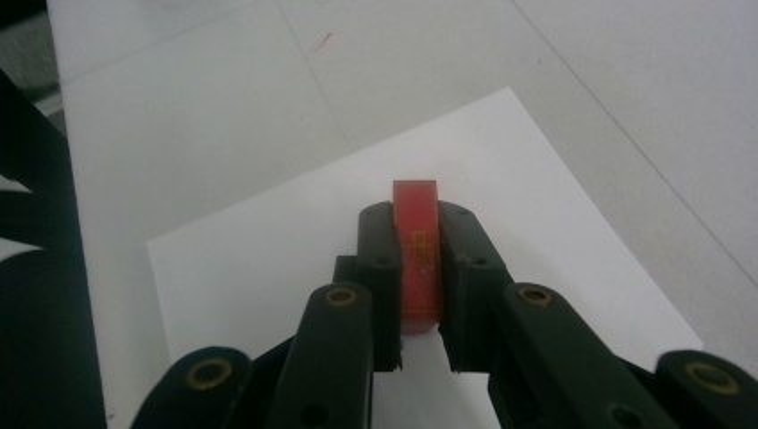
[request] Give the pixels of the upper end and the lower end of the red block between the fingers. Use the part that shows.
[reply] (415,180) and (424,333)
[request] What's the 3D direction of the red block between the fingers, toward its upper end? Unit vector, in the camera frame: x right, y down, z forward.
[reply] (-0.01, -0.89, 0.45)
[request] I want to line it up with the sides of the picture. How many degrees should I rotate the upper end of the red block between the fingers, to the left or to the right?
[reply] Turn it right by 4 degrees
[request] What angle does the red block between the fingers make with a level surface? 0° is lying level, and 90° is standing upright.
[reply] 5 degrees
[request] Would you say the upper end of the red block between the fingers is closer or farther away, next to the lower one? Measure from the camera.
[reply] Farther away
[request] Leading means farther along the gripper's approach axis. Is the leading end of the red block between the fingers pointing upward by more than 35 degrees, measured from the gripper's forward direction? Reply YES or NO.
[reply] YES
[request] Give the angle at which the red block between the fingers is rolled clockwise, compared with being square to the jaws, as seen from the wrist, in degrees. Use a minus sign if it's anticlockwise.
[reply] -1
